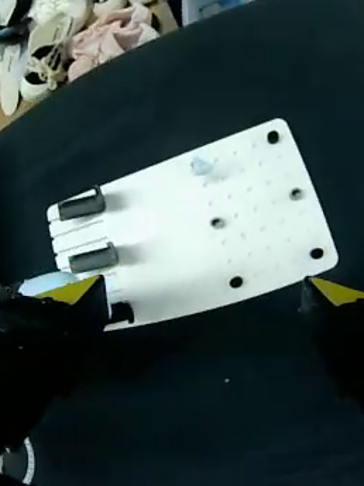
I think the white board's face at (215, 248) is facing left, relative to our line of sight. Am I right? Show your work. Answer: Normal (right, down, forward): (-0.28, 0.01, -0.96)
Result: Yes.
